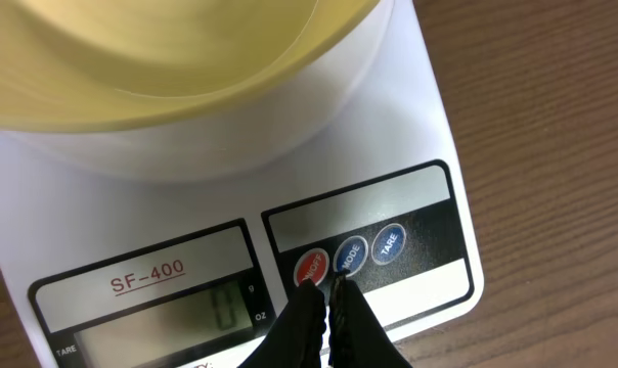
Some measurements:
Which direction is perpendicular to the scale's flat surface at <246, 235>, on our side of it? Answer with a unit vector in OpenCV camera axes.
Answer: x=0.10, y=0.07, z=-0.99
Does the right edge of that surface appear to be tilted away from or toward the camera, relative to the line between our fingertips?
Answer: away from the camera
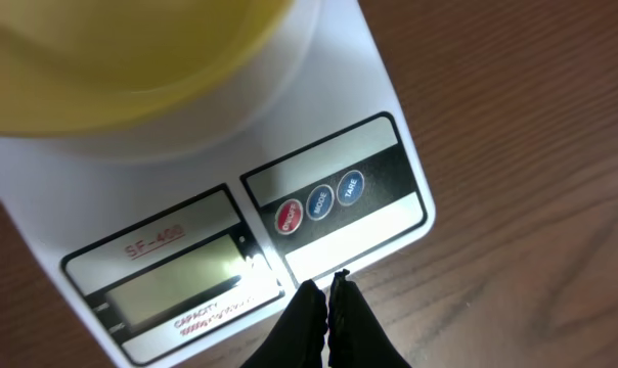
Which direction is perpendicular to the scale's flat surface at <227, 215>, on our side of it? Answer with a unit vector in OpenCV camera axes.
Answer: x=0.16, y=0.17, z=-0.97
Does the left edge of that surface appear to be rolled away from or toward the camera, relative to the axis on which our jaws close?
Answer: toward the camera
